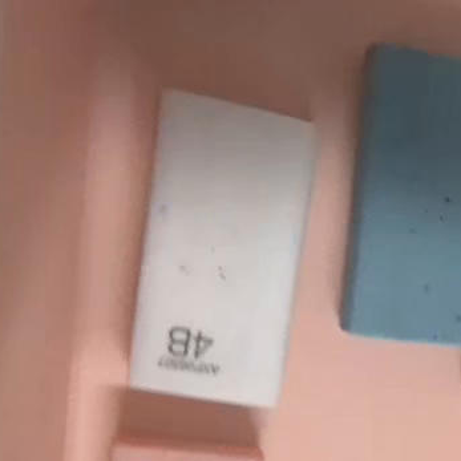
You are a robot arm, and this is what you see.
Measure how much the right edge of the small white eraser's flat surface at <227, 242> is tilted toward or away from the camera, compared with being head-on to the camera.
5 degrees away
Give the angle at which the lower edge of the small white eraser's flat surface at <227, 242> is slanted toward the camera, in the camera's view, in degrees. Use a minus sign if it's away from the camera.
-4
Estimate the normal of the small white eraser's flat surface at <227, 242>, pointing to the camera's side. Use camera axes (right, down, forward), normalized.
x=0.09, y=0.05, z=-0.99
